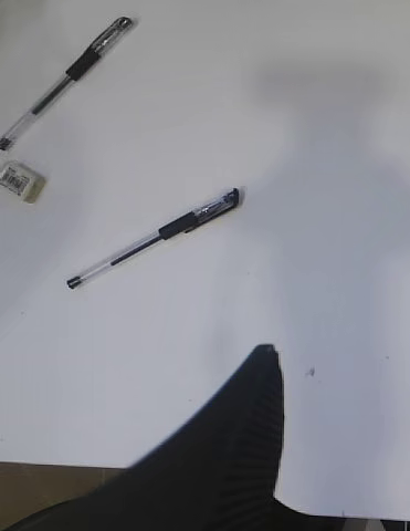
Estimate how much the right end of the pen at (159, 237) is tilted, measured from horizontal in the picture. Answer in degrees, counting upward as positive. 27
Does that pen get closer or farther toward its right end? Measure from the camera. closer
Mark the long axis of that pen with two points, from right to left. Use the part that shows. (241, 194) and (67, 284)
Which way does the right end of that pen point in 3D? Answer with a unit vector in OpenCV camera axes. (0.82, -0.43, -0.37)
